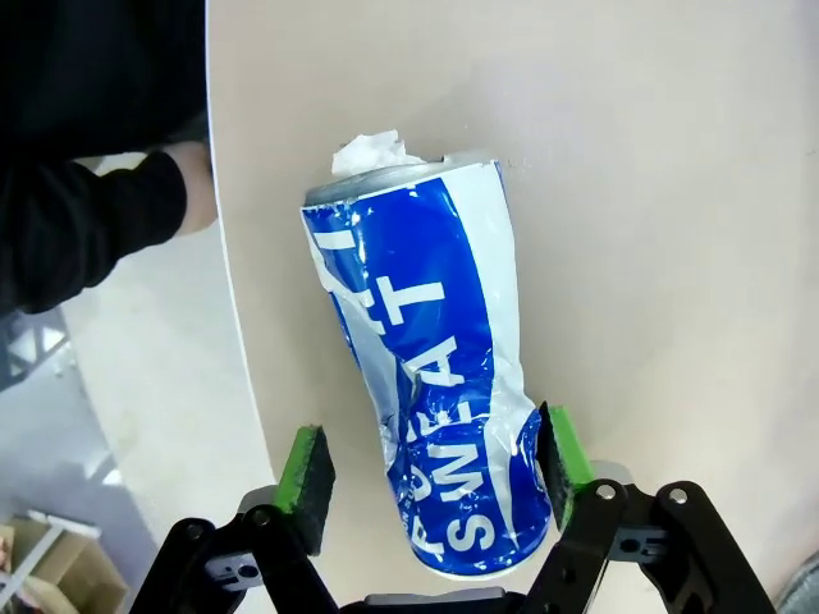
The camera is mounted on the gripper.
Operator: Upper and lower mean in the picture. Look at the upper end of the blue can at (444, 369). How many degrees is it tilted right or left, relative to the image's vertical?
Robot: 12 degrees left
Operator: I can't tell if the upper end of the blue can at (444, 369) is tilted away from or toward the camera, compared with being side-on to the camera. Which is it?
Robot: Toward
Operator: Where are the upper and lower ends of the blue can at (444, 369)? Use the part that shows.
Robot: (399, 164) and (486, 574)
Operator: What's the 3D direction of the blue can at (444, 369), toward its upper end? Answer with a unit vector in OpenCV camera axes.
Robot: [-0.22, -0.94, -0.27]
